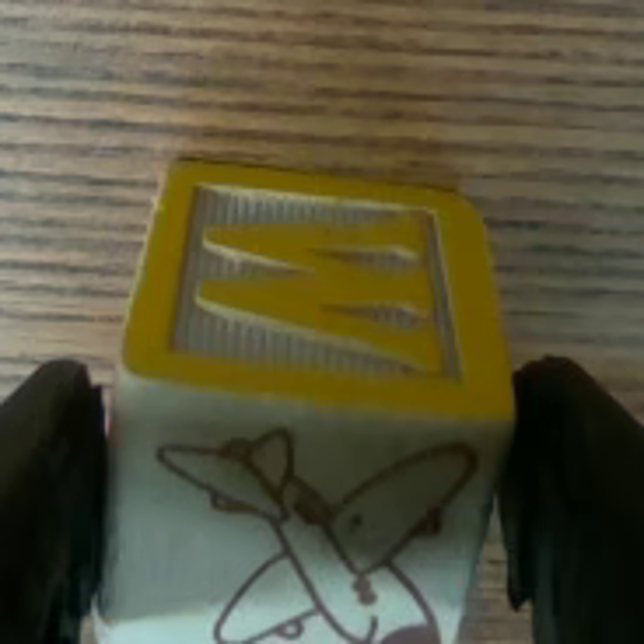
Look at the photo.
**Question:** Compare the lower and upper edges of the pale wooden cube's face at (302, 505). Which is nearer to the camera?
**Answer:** upper

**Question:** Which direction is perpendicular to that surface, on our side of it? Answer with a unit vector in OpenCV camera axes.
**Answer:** x=0.01, y=0.54, z=-0.84

